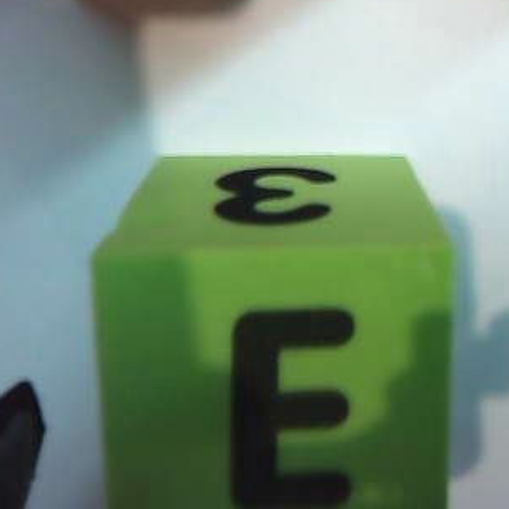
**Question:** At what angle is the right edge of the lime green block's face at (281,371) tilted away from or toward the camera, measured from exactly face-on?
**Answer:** 1 degree toward.

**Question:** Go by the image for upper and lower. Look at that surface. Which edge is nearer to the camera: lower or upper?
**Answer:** Upper.

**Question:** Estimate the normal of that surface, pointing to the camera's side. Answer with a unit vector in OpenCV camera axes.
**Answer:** x=-0.05, y=0.36, z=-0.93

